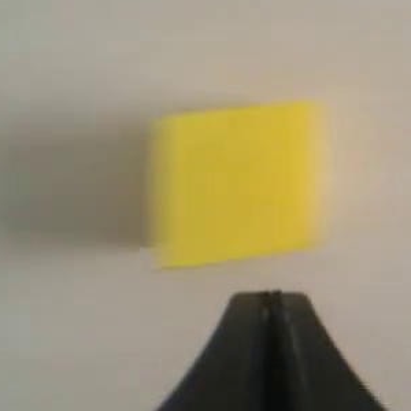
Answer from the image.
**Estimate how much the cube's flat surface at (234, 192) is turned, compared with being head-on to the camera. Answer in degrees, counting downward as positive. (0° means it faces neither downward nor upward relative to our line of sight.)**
-1

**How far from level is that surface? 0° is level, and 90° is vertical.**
5 deg

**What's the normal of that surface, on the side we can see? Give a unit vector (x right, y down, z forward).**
[-0.03, 0.00, -1.00]

